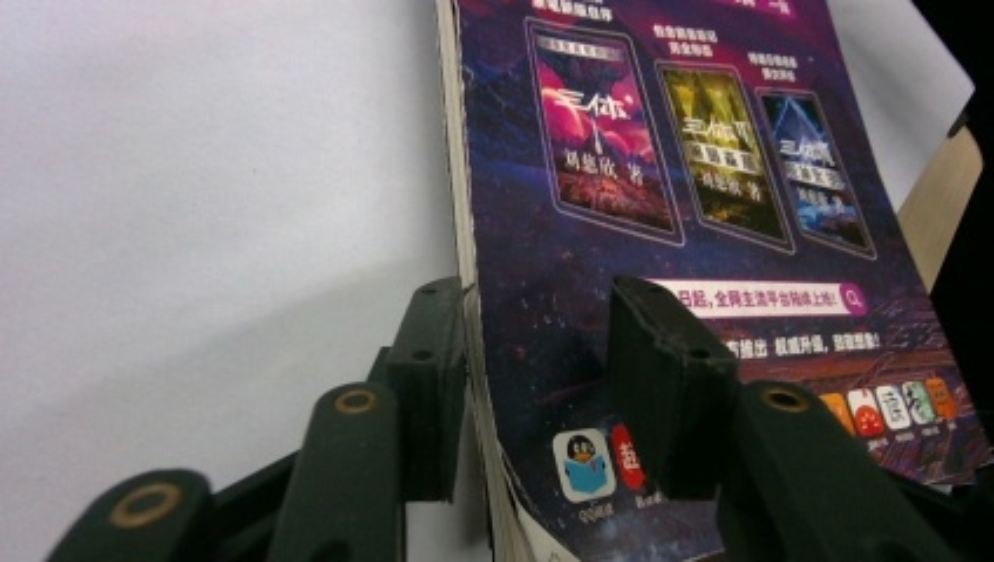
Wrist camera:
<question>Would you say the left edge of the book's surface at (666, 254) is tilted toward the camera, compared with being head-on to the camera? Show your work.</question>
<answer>Normal (right, down, forward): (0.33, -0.33, -0.89)
Result: yes</answer>
